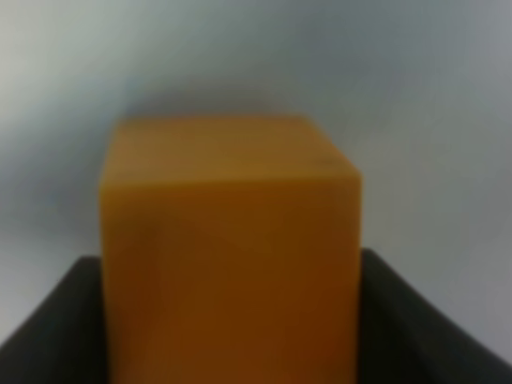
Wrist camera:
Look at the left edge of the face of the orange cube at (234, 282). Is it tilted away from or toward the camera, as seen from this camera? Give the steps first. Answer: Normal (right, down, forward): (0.20, 0.28, -0.94)
Result: toward the camera
